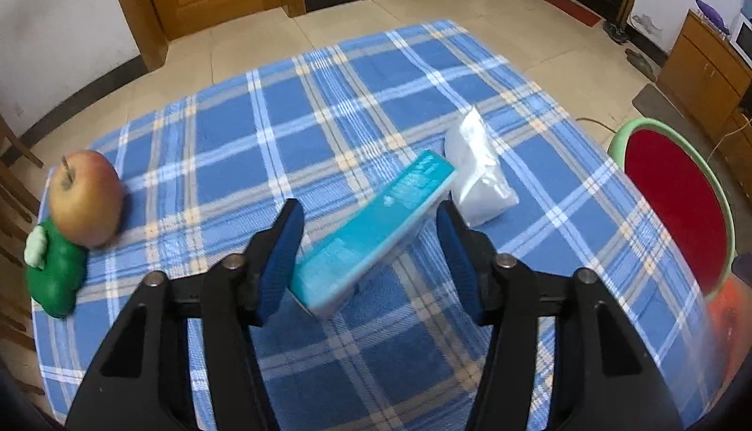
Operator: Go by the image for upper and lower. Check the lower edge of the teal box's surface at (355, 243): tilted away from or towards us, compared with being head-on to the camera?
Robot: Towards.
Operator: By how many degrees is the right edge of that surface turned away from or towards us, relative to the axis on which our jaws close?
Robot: 0 degrees.
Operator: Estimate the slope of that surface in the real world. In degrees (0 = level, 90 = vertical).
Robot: 1 degree.
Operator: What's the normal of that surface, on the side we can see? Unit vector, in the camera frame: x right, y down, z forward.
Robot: x=0.02, y=-0.42, z=-0.91
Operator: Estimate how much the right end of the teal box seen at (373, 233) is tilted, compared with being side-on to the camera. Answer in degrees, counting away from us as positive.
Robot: 18
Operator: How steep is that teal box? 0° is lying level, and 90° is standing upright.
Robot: 0 degrees.
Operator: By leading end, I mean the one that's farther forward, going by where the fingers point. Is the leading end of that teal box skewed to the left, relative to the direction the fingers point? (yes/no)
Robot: No.
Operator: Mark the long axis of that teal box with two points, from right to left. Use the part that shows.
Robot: (448, 161) and (295, 299)
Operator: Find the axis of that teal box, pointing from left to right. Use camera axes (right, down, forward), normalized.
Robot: x=0.70, y=-0.64, z=0.31
